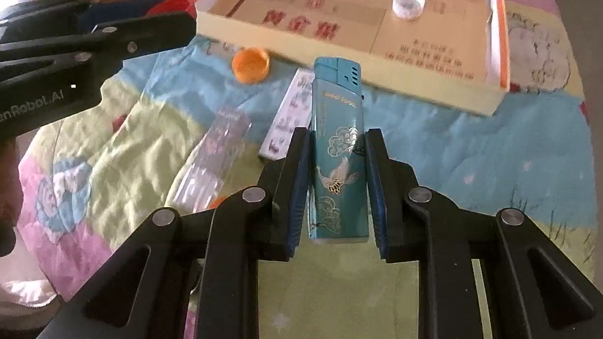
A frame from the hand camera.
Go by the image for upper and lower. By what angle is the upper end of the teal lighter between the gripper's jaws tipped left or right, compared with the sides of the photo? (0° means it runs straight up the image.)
1 deg left
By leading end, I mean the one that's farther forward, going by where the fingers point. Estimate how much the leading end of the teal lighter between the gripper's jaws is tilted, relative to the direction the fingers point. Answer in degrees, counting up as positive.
41
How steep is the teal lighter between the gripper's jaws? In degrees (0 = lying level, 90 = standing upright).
9 deg
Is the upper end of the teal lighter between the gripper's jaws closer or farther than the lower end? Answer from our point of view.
farther
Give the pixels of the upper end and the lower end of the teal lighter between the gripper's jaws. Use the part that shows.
(336, 57) and (339, 242)
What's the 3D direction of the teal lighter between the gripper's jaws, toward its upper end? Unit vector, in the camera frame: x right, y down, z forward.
[0.03, -0.98, 0.22]
